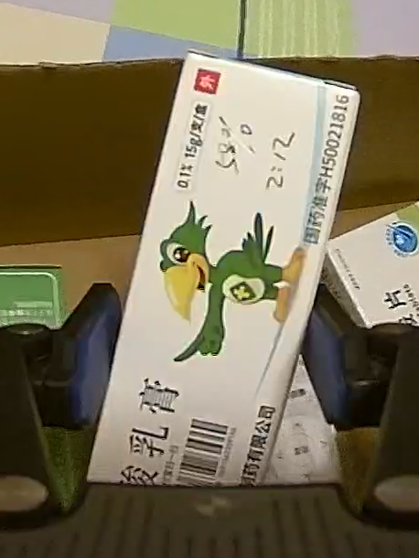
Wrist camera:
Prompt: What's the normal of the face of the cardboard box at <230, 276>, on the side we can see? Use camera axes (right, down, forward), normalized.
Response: [-0.01, 0.07, -1.00]

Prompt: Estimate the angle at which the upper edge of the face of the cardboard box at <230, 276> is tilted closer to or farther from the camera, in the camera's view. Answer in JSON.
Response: {"direction": "closer", "degrees": 4}

